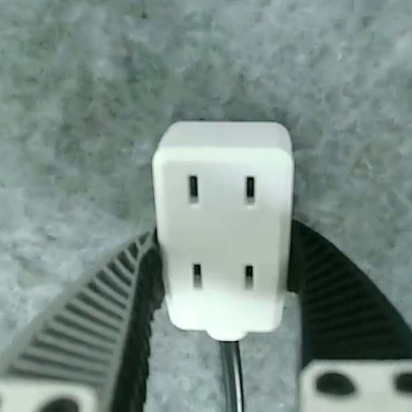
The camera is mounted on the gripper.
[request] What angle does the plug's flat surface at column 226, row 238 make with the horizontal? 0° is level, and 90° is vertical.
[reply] 5 degrees
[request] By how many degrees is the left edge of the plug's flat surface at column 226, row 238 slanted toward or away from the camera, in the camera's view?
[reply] Away by 7 degrees
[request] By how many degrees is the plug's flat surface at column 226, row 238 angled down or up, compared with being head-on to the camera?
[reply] Down by 32 degrees
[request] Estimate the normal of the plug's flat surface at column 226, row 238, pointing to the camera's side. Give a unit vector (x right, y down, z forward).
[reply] x=-0.14, y=0.47, z=-0.87
